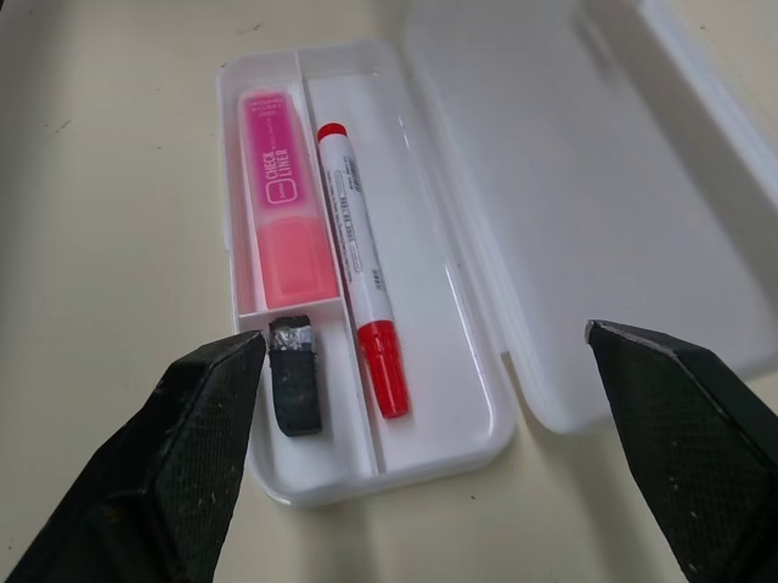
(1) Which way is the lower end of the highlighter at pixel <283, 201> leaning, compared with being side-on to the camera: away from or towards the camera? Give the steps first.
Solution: Ends: lower <302, 303>; upper <263, 90>
Axis, upper to lower (right, down, forward): [0.24, 0.87, -0.42]
Result: towards the camera
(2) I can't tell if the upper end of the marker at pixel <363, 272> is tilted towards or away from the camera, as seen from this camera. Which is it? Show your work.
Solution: Ends: upper <329, 123>; lower <396, 417>
Axis, lower to upper (right, down, forward): [-0.22, -0.90, 0.38]
Result: away from the camera
